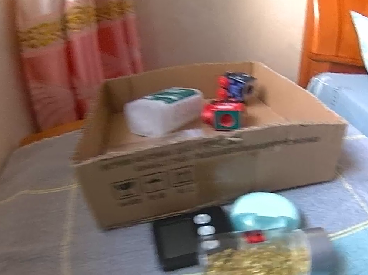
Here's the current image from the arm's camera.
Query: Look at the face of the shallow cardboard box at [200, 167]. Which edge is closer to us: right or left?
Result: Left
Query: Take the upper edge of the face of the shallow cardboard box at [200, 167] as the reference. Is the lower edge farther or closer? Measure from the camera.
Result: Farther
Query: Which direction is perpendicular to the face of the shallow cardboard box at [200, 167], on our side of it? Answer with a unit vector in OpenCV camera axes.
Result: [0.19, 0.46, -0.87]
